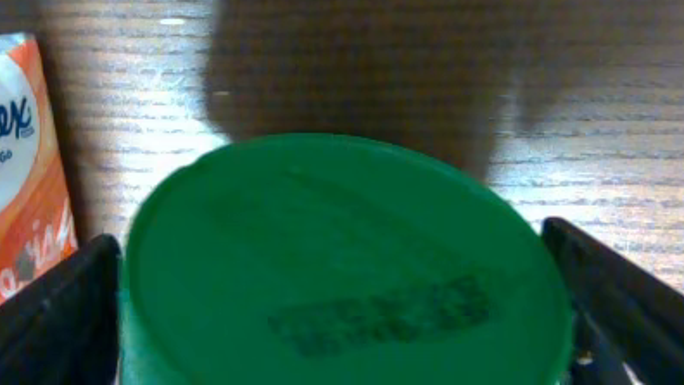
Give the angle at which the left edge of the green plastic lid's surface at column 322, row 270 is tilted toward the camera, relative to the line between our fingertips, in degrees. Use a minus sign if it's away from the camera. 3
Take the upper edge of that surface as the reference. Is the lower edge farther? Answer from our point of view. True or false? False.
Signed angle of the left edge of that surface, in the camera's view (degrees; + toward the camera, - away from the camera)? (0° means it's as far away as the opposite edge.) 4
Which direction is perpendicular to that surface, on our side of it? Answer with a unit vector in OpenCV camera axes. x=0.08, y=-0.70, z=-0.71
